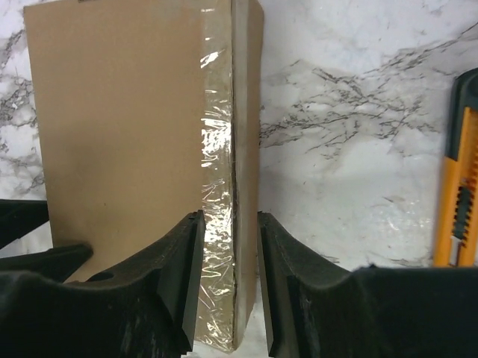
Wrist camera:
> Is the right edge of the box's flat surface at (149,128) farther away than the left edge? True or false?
false
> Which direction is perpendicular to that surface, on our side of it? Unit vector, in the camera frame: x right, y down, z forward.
[-0.36, 0.17, -0.92]
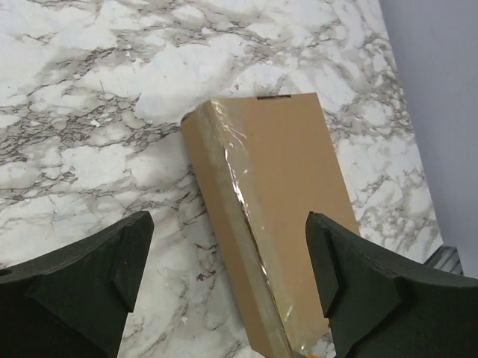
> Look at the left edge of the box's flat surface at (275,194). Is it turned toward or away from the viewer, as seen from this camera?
toward
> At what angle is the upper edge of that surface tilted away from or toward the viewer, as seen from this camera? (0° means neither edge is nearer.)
10° away
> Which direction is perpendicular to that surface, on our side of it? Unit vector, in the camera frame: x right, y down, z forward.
[0.62, -0.16, -0.77]
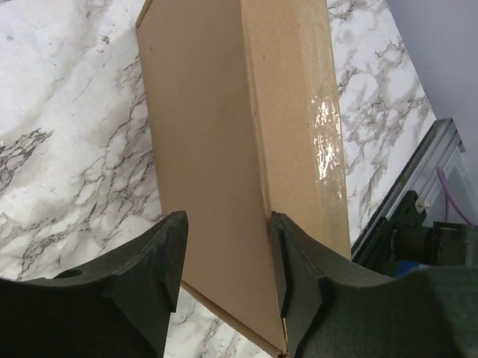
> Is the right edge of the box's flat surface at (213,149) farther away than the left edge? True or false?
false
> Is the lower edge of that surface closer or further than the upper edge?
further
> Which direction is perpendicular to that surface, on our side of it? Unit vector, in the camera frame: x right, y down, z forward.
[-0.84, 0.13, -0.53]
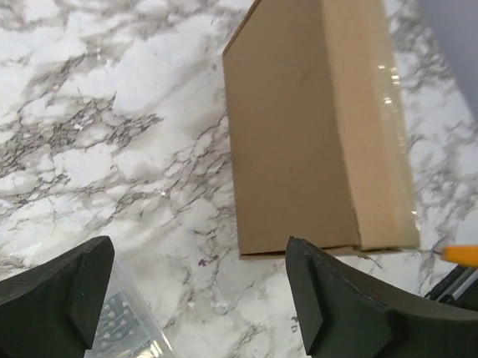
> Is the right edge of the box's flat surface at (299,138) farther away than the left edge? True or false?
false
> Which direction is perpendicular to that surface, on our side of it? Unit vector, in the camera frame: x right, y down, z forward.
[-0.90, -0.02, -0.44]
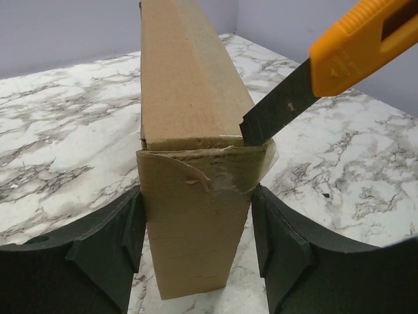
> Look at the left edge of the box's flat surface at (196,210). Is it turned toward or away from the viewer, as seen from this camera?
toward
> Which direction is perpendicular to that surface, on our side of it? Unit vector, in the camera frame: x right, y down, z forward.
[0.18, 0.67, -0.72]
